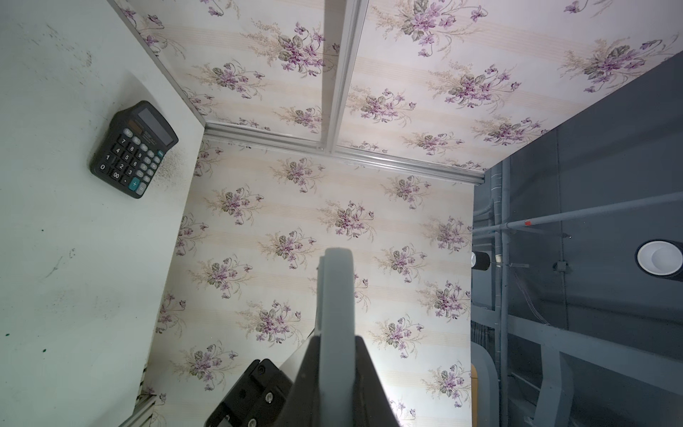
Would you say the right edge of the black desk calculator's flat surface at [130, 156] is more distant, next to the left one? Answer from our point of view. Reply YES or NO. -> YES
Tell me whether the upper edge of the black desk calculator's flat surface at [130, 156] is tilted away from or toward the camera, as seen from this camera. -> toward
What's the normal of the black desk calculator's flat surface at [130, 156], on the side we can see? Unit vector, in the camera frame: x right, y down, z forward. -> x=0.96, y=0.26, z=0.04
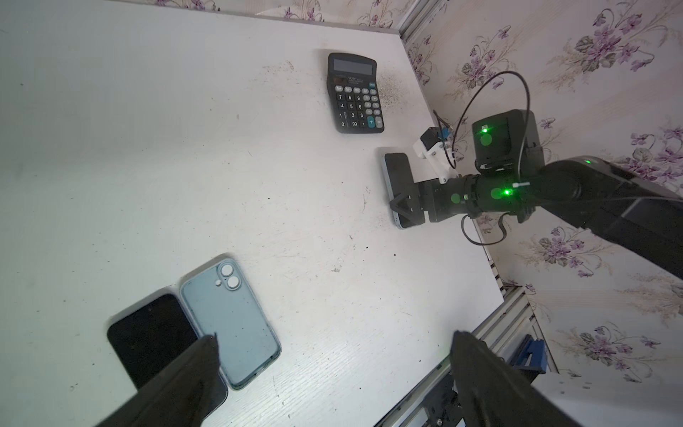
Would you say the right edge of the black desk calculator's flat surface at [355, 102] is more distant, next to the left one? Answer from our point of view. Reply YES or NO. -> YES
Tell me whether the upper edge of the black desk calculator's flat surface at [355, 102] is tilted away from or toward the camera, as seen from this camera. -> away
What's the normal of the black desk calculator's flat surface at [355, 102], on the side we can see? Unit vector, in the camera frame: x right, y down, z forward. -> x=0.47, y=-0.10, z=-0.88
